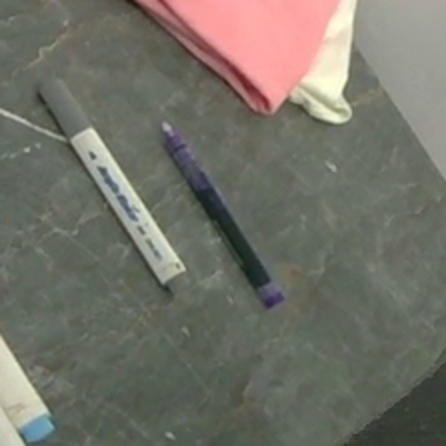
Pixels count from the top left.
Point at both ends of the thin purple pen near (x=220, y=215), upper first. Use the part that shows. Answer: (x=162, y=123) and (x=276, y=304)
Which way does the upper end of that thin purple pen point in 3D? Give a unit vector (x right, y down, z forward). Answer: [-0.49, -0.83, 0.25]
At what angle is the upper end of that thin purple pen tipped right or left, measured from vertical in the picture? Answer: 32 degrees left.
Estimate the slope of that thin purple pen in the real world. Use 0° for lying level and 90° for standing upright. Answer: 1 degree.
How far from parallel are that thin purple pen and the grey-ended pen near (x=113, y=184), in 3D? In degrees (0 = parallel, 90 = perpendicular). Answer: 3 degrees.
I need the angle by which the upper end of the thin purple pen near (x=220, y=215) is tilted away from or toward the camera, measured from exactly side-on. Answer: 15 degrees away.
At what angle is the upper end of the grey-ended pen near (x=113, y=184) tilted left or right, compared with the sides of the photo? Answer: 33 degrees left.
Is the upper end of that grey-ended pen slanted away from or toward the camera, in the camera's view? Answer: Away.
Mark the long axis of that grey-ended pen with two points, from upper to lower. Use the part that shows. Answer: (x=45, y=81) and (x=177, y=281)
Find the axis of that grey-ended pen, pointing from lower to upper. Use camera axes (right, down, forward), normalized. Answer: [-0.52, -0.83, 0.21]
